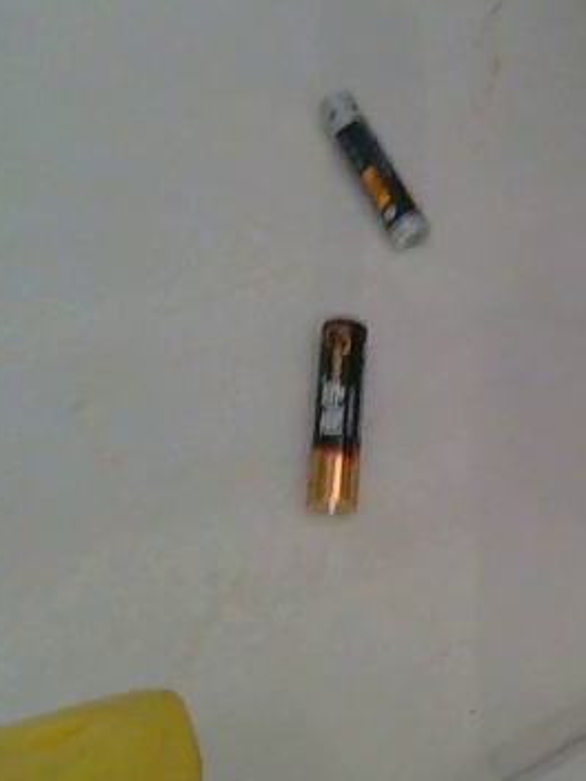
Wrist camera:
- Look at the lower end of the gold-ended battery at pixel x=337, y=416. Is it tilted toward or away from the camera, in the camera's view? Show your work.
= Ends: lower x=331, y=513; upper x=344, y=319
Axis, upper to lower (right, down, forward): (-0.08, 0.93, -0.36)
Result: Toward the camera
